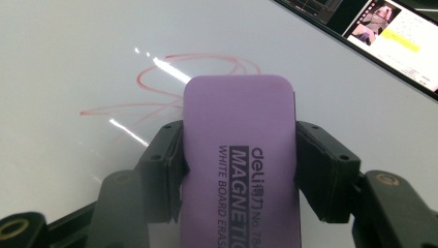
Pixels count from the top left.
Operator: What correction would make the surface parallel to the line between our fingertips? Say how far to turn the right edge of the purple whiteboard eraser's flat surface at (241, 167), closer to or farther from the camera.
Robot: turn it 4 degrees farther from the camera
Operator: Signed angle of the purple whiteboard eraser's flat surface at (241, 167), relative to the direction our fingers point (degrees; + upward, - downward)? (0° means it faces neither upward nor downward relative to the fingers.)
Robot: 20
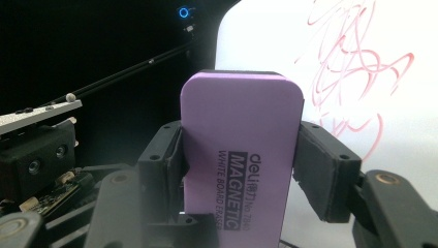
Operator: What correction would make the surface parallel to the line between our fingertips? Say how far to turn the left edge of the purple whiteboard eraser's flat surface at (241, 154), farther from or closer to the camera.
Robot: turn it 1 degree closer to the camera
